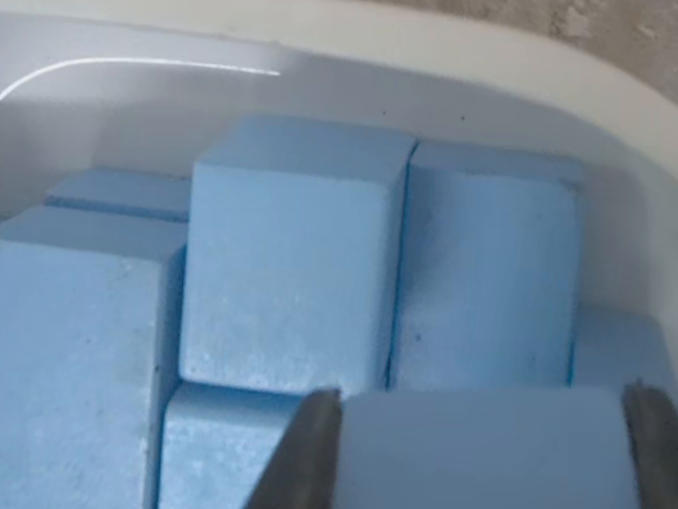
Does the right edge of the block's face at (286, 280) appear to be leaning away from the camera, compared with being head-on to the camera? No
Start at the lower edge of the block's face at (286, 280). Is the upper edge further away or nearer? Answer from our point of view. Nearer
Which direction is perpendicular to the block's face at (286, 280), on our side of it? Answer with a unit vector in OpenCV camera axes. [-0.22, 0.33, -0.92]
